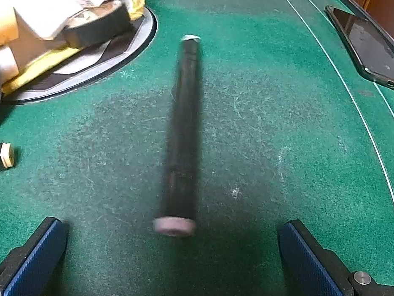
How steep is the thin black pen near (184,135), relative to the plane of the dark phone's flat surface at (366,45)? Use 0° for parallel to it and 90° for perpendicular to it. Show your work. Ends: upper (191,34); lower (176,237)
Axis, lower to upper (right, down, forward): x=0.03, y=-0.81, z=0.58
Other normal: x=0.07, y=-0.58, z=-0.81
Result: 1°
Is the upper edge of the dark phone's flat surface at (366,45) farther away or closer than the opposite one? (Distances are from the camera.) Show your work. Normal (right, down, forward): x=0.07, y=-0.58, z=-0.81
Result: farther away
